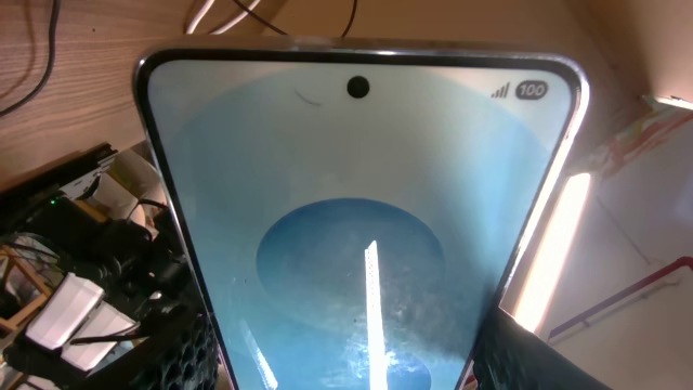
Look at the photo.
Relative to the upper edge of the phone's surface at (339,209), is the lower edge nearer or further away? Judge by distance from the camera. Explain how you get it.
Normal (right, down, forward): (-0.02, 0.52, -0.86)
Result: further away
